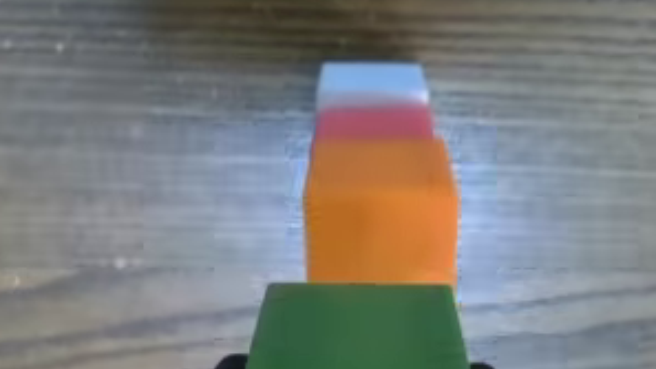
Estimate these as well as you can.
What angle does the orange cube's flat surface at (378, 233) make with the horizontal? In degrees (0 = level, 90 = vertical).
4°
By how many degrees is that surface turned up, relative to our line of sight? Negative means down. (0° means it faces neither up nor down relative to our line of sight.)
-23
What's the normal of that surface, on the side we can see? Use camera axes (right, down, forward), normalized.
(-0.09, 0.33, -0.94)
